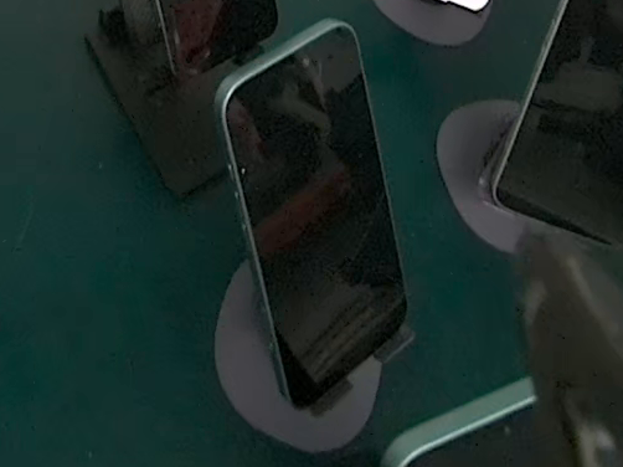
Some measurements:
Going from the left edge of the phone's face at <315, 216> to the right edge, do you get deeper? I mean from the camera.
yes

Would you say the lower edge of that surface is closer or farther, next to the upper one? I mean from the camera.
farther

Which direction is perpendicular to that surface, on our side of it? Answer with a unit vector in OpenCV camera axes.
[0.61, 0.41, -0.68]

